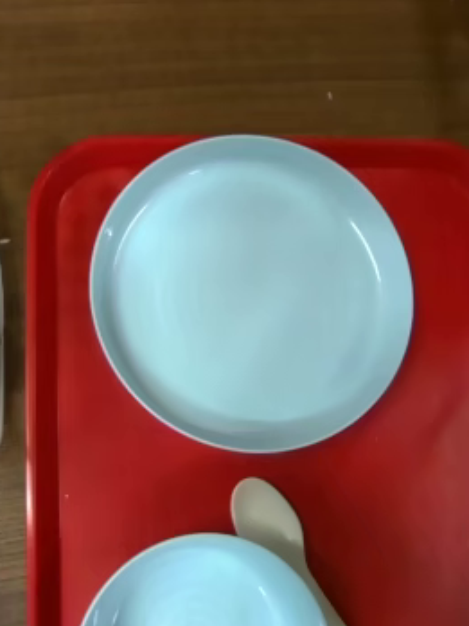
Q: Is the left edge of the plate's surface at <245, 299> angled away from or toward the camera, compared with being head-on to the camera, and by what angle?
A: 11° toward the camera.
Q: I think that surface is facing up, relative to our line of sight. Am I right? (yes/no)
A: Yes.
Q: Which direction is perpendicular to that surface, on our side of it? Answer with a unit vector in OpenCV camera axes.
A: (0.17, -0.23, -0.96)
